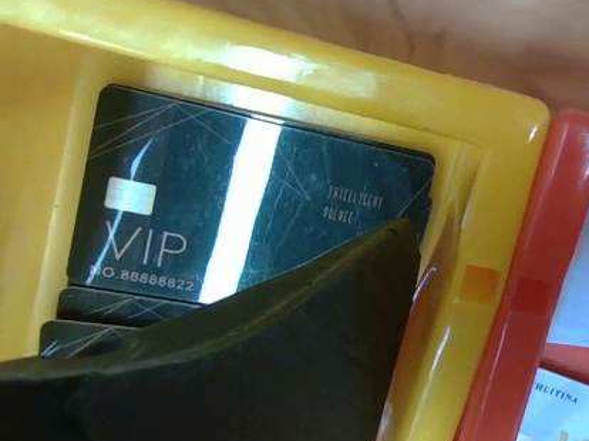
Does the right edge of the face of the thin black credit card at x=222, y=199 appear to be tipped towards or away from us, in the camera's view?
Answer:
towards us
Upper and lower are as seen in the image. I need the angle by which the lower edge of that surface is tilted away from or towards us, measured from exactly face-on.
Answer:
away from us by 14°
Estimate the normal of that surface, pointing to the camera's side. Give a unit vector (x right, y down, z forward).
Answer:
x=-0.23, y=0.26, z=-0.94
